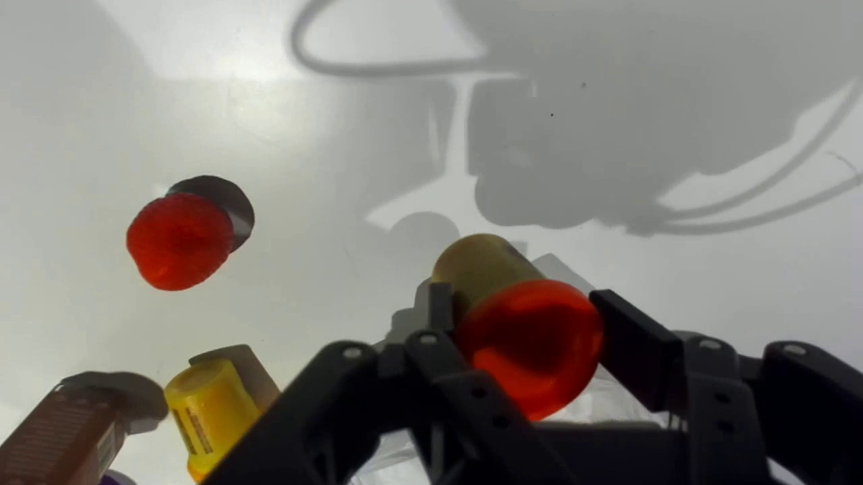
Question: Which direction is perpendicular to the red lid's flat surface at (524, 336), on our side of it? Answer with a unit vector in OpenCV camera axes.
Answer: (0.05, 0.30, -0.95)

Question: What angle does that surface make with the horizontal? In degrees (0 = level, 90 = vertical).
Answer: 10°

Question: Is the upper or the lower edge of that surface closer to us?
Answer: upper

